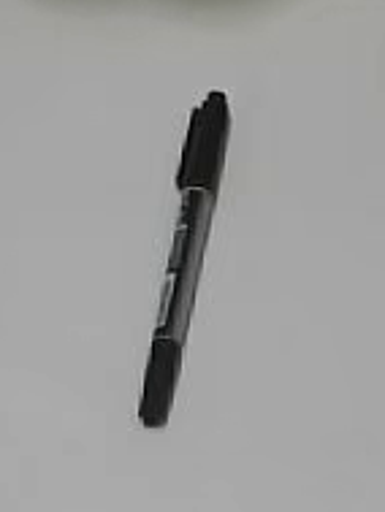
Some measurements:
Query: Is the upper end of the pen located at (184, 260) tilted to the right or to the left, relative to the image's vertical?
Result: To the right
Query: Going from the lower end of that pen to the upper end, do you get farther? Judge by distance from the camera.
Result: Yes
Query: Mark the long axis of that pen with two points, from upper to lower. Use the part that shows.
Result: (216, 92) and (153, 427)
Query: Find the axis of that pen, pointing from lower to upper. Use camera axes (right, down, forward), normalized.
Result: (0.14, -0.77, 0.62)
